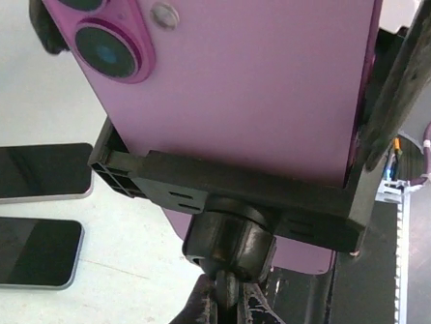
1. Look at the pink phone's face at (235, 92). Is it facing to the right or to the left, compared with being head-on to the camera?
left
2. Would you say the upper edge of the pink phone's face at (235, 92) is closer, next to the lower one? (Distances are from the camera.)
yes
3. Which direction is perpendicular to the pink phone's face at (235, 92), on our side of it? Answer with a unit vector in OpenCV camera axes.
(-0.30, 0.73, -0.61)
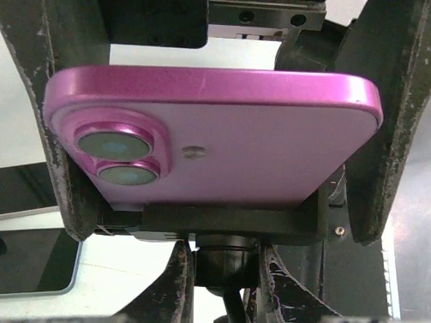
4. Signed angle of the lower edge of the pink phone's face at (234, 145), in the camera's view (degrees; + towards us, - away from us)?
-59
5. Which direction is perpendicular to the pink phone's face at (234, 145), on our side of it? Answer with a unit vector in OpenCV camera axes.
(0.02, 0.88, -0.47)
